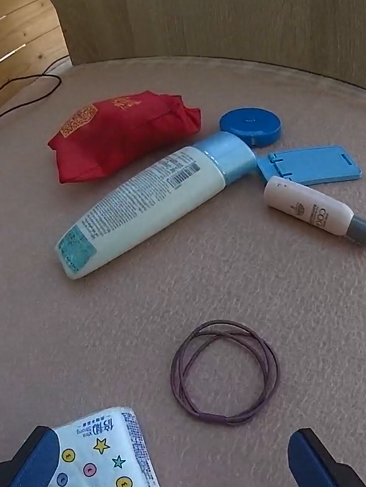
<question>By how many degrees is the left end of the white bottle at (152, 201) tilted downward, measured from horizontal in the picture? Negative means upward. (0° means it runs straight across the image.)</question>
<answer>32</answer>
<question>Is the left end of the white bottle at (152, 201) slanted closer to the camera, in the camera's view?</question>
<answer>yes</answer>
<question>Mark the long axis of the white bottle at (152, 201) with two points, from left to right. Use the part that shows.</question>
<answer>(61, 266) and (249, 146)</answer>
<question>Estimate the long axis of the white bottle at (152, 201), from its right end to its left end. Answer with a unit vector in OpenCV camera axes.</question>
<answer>x=-0.82, y=0.55, z=-0.13</answer>
